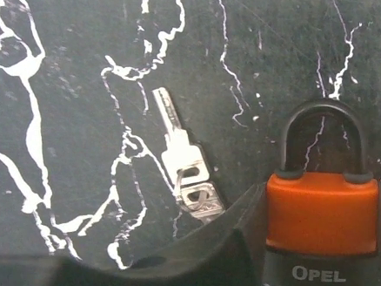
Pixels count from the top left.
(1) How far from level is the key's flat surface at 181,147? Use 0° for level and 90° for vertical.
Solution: 6 degrees
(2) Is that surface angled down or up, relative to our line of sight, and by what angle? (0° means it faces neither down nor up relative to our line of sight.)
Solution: down by 18 degrees
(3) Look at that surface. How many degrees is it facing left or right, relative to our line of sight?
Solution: left by 30 degrees
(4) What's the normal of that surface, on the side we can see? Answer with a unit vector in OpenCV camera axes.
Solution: x=-0.47, y=0.25, z=-0.85
